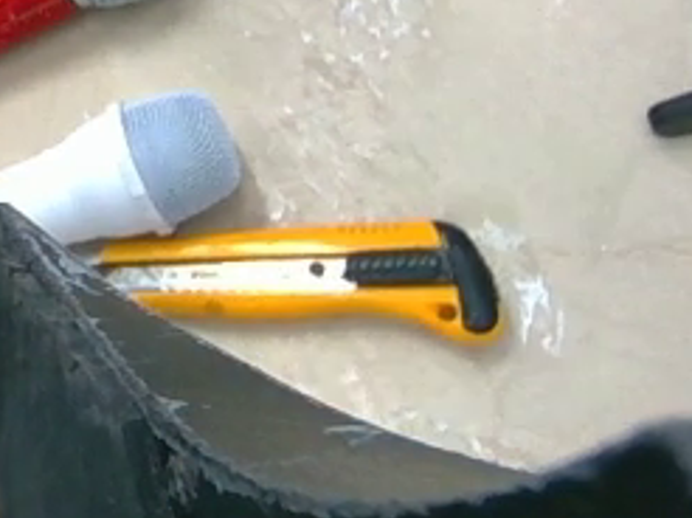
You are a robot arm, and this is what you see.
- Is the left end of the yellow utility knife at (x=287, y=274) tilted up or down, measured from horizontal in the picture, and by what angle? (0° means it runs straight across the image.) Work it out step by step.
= Ends: left (x=97, y=276); right (x=498, y=271)
Result: 1 degree down
